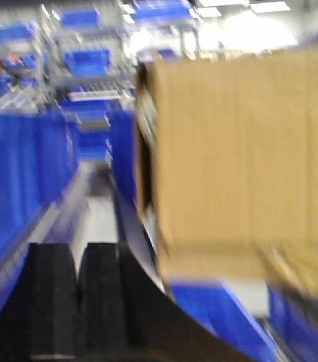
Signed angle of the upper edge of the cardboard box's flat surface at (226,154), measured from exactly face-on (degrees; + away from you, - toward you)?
-4
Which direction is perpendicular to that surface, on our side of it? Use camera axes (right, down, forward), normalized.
x=0.01, y=0.14, z=-0.99
